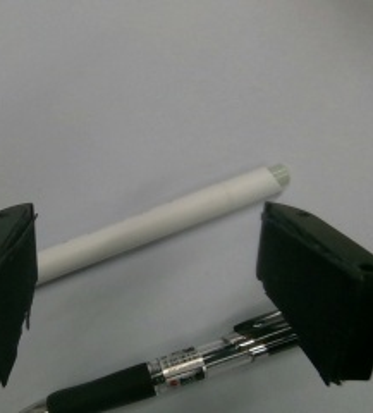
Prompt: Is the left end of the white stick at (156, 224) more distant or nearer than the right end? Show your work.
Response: Ends: left (32, 271); right (290, 173)
Axis, right to left (right, down, forward): (-0.90, 0.34, -0.26)
Result: nearer

